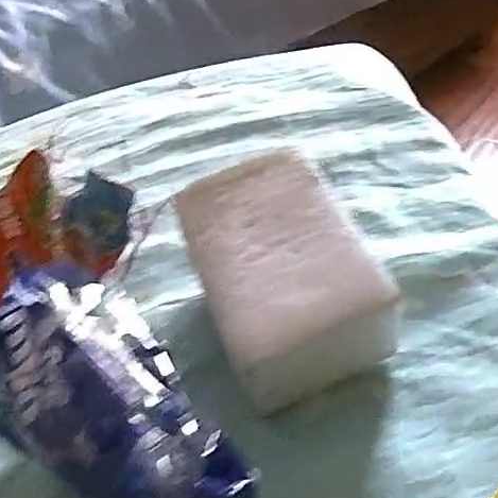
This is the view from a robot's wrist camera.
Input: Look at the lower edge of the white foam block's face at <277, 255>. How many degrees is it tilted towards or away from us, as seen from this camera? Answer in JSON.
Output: {"direction": "towards", "degrees": 42}
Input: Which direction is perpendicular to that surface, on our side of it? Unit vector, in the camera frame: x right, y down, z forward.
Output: x=-0.17, y=-0.67, z=-0.72
